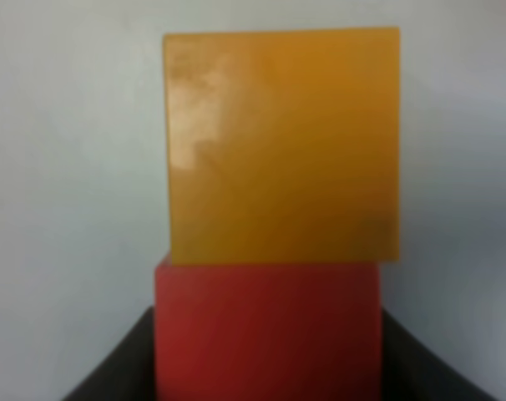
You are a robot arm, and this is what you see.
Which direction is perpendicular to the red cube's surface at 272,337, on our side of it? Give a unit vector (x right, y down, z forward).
x=0.05, y=0.12, z=-0.99
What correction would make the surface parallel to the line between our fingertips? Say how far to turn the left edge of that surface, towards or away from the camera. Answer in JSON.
{"turn": "towards", "degrees": 1}
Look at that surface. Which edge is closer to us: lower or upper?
the upper edge
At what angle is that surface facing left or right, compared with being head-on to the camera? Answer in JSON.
{"direction": "right", "degrees": 5}
